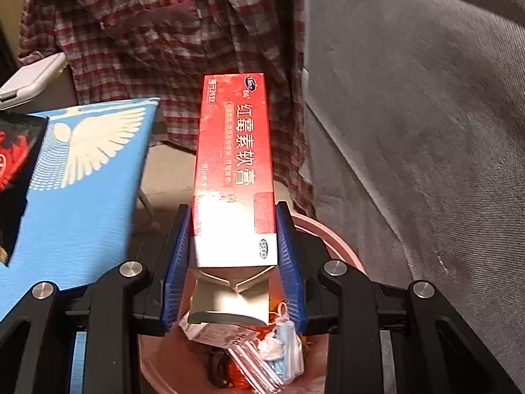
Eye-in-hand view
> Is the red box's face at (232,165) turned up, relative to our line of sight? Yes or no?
Yes.
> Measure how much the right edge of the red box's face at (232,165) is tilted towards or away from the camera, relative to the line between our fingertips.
6 deg towards the camera.
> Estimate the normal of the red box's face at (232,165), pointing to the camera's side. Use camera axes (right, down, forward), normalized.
[-0.01, -0.42, -0.91]
